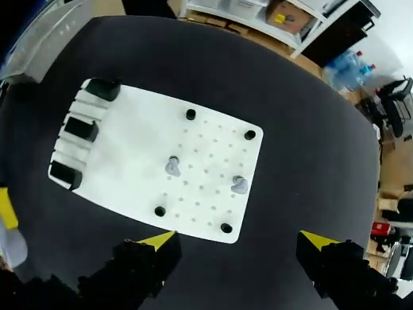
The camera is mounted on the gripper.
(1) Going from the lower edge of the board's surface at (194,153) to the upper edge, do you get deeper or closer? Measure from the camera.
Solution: deeper
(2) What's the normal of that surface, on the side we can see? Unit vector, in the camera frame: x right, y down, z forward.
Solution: (0.11, -0.19, -0.97)
